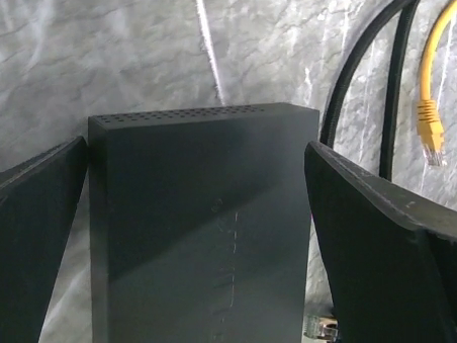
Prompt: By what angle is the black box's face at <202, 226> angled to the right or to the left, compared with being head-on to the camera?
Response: 31° right.

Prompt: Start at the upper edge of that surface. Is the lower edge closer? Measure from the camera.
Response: No.

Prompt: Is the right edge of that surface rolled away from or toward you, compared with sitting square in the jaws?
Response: Away.

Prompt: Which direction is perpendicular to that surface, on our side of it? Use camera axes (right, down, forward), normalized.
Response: [0.53, 0.29, -0.80]

